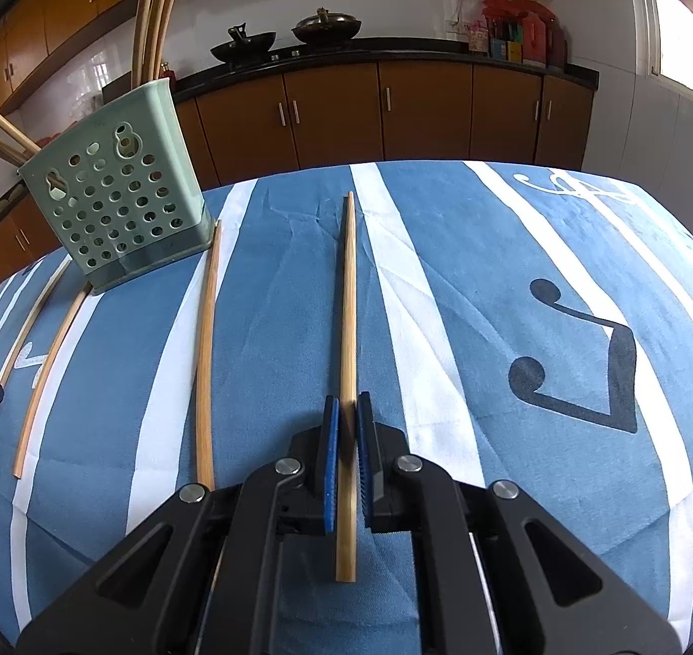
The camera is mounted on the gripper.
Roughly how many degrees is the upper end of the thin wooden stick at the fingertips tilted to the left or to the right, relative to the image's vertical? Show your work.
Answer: Ends: upper (351, 192); lower (345, 582)
Result: 1° to the right
